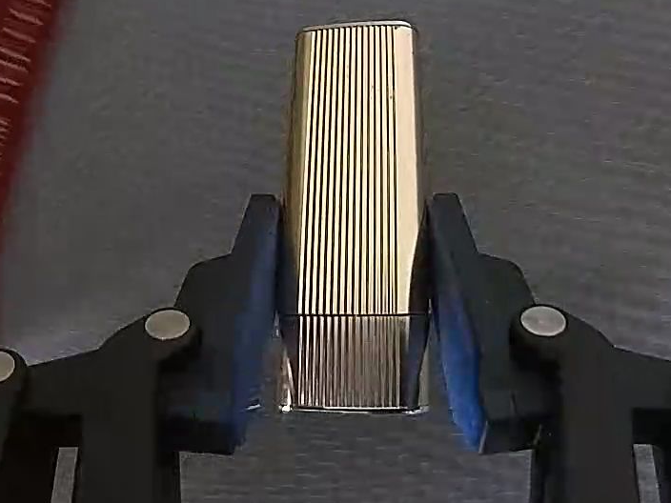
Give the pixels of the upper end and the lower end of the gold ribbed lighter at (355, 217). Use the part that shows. (360, 20) and (349, 412)
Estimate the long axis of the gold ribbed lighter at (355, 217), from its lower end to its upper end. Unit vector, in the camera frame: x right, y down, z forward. x=0.03, y=-1.00, z=0.09
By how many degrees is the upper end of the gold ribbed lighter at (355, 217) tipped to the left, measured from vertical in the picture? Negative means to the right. -2
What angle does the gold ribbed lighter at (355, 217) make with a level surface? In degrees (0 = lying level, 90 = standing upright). 4 degrees
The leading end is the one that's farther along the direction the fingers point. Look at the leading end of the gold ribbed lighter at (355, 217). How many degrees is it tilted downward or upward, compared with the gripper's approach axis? 52 degrees up
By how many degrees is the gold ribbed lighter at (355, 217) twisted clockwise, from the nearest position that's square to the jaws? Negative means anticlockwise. 2
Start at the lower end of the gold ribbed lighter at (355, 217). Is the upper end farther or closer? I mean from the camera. farther
